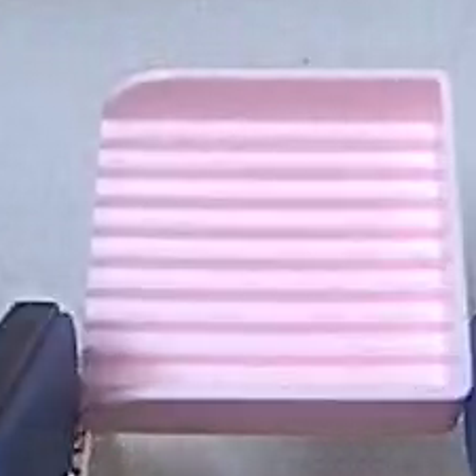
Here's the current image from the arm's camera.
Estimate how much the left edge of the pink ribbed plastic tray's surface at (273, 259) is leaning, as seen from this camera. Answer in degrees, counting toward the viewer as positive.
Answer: -7
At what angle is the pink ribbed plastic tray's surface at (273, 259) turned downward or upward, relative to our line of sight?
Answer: Up by 27 deg
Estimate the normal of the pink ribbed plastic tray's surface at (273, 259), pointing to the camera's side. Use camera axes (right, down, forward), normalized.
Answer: x=-0.13, y=-0.46, z=-0.88
